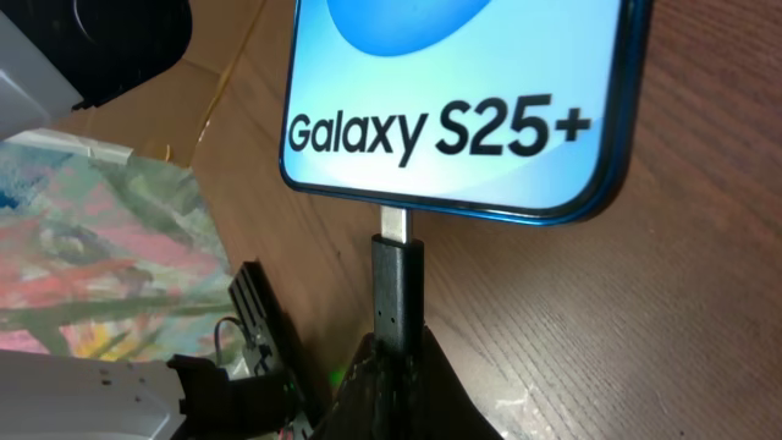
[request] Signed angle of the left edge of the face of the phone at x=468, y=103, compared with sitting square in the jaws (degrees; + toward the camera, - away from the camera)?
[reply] -38
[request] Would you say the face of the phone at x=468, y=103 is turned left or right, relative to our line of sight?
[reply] left
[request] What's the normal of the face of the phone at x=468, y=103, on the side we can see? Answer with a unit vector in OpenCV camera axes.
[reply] [-0.61, -0.07, -0.79]
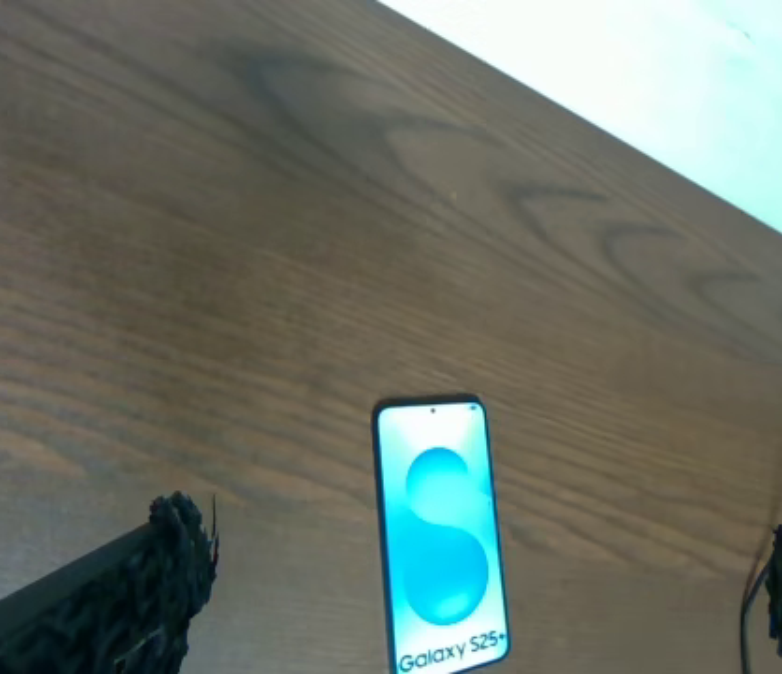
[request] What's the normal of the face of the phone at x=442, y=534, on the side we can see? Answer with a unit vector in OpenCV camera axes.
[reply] [0.34, -0.22, -0.92]
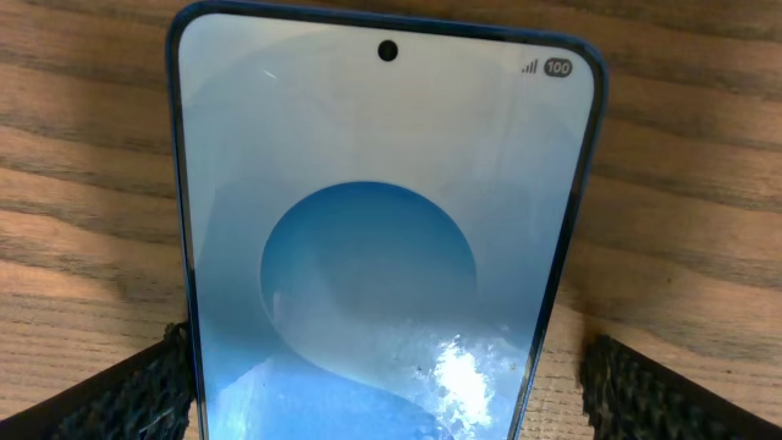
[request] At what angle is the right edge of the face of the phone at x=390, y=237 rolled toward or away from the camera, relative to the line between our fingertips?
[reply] 0 degrees
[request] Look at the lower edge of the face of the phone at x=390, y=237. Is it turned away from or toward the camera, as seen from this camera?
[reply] away
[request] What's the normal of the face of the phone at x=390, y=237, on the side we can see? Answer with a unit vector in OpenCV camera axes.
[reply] [-0.02, 0.32, -0.95]
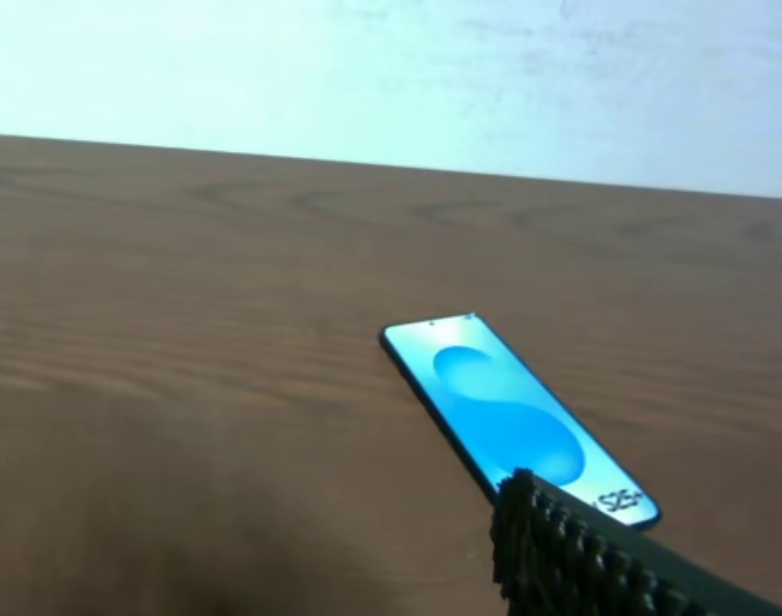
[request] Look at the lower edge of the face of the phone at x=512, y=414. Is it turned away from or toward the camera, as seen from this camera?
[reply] toward
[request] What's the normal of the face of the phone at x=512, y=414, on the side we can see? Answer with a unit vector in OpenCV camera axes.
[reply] [0.20, -0.78, -0.59]
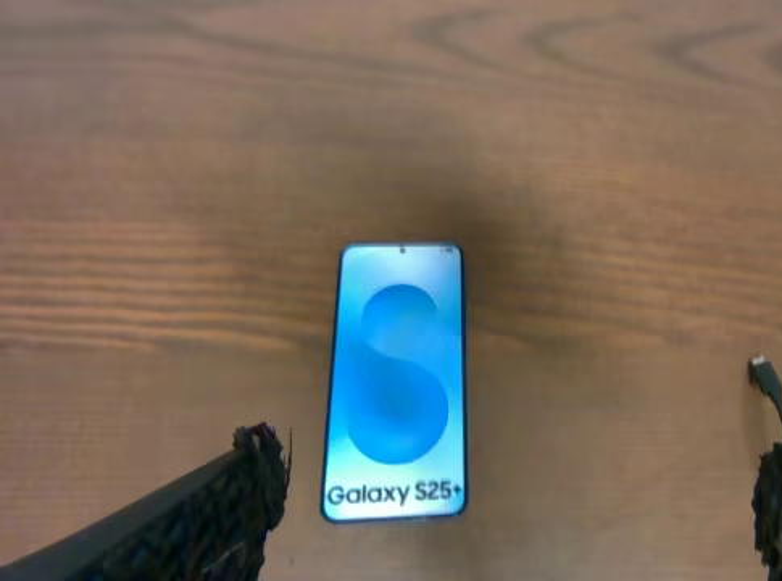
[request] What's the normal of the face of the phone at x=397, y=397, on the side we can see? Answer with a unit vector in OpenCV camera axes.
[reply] [-0.13, -0.38, -0.92]
